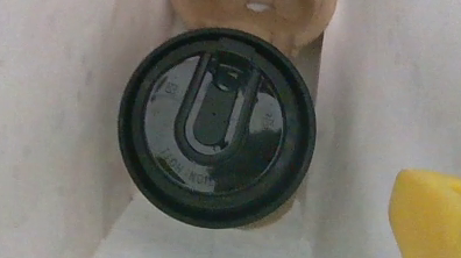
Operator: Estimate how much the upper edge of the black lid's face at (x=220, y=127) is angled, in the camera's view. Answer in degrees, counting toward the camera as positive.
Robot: 0
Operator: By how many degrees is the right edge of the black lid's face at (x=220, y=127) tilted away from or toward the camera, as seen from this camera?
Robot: Toward the camera by 8°
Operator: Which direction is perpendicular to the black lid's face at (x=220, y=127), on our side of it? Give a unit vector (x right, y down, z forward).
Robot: (-0.11, 0.00, -0.99)
